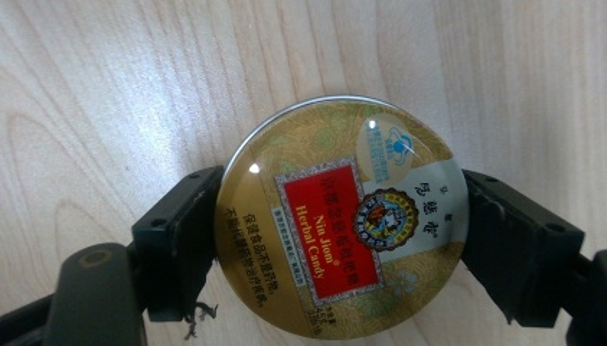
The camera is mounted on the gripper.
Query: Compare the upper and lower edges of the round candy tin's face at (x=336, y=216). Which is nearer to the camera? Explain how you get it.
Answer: Normal (right, down, forward): [0.02, 0.21, -0.98]
Result: the upper edge
